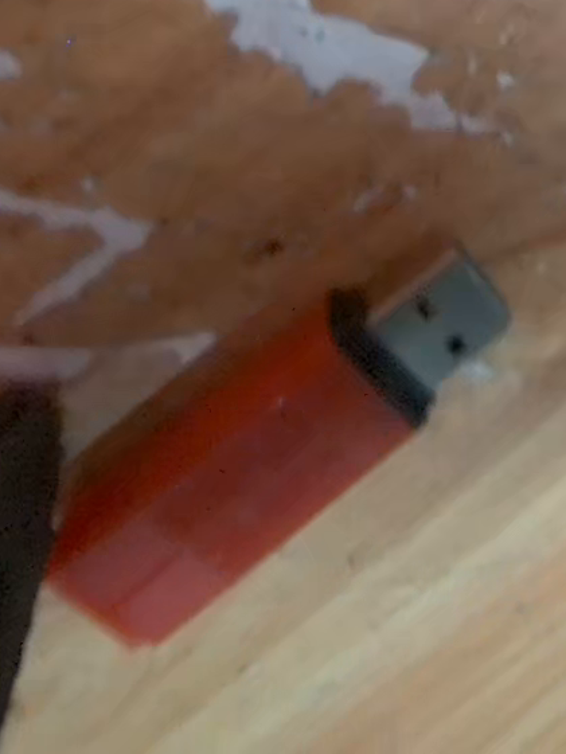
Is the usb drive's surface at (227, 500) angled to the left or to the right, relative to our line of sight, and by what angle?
2° to the right
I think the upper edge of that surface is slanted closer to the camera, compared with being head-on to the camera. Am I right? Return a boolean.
true
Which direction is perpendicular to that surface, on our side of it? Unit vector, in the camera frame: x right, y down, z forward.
[0.05, 0.65, -0.76]
